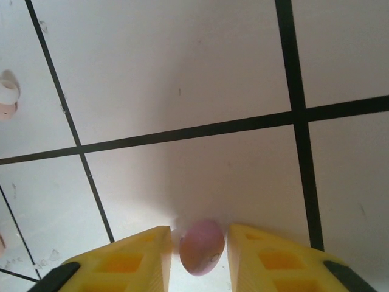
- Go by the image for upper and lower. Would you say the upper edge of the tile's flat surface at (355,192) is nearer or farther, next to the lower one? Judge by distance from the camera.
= nearer
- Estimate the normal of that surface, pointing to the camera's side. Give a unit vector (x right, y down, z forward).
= (-0.44, 0.29, -0.85)
